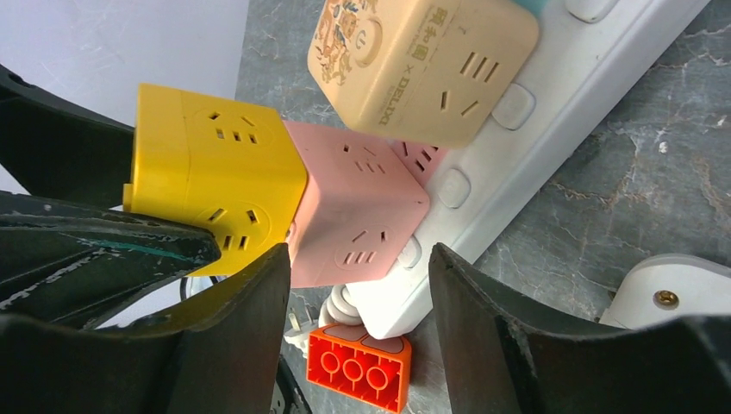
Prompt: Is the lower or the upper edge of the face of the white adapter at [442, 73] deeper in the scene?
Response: The lower edge.

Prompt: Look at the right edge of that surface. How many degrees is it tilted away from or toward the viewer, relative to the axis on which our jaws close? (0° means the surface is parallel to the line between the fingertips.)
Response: Away from the viewer by 25°.

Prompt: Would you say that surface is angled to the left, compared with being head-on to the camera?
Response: No.

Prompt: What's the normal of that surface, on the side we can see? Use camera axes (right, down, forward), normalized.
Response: [0.42, 0.68, -0.60]

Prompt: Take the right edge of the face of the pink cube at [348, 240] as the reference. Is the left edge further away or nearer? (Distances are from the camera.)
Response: Nearer.

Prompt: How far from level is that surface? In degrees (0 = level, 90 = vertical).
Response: 87°.

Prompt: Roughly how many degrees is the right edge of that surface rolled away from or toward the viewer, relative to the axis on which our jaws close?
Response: Away from the viewer by 25°.

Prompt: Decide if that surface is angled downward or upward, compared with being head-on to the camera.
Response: Downward.

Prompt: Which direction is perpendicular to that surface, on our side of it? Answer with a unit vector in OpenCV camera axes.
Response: [0.42, 0.64, -0.64]

